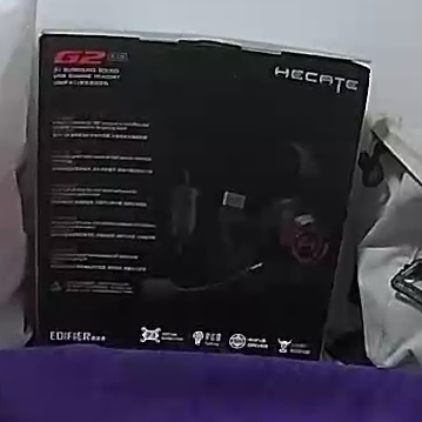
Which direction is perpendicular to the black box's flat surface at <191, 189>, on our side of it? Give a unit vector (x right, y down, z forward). x=0.12, y=0.25, z=-0.96
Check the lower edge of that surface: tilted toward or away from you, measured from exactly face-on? Away.
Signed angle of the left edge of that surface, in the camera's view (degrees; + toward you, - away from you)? 6
